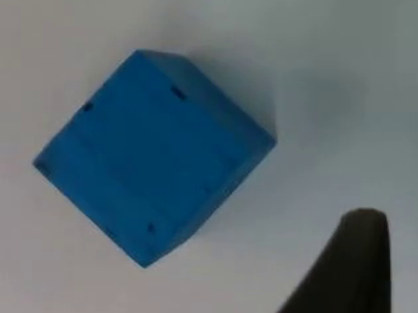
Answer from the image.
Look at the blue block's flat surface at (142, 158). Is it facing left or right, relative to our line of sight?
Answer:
Left.
